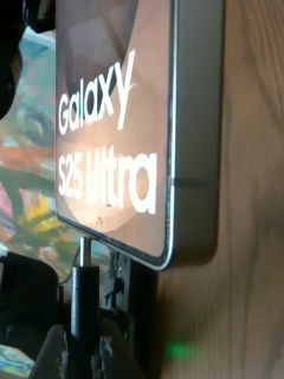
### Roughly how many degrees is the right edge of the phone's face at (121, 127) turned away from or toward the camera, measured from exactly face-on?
Toward by 69 deg.

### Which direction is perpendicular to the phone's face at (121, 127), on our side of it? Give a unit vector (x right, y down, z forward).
[-0.91, -0.01, -0.41]

